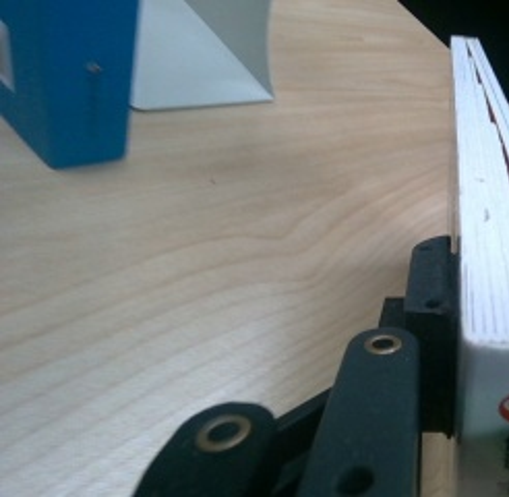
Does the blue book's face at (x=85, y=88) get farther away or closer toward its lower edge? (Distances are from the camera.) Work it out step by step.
Normal (right, down, forward): (0.54, 0.72, -0.44)
Result: Farther away
